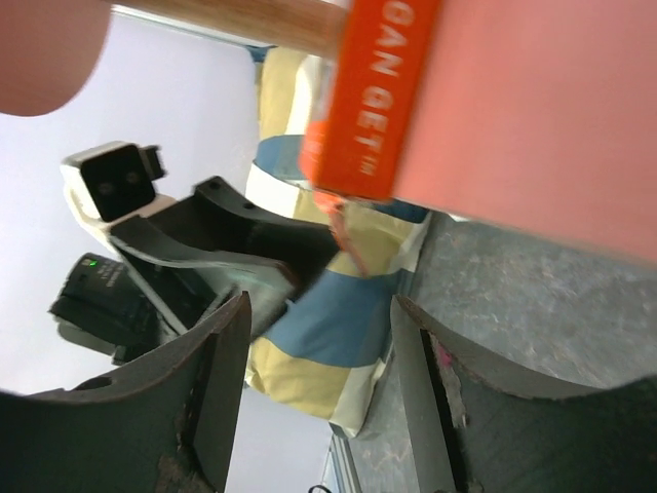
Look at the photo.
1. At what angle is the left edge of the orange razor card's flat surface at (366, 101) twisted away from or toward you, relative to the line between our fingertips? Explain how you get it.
Normal (right, down, forward): [-0.05, 0.19, -0.98]
Line between the fingertips: [1.00, -0.01, 0.01]
Result: away from me by 3 degrees
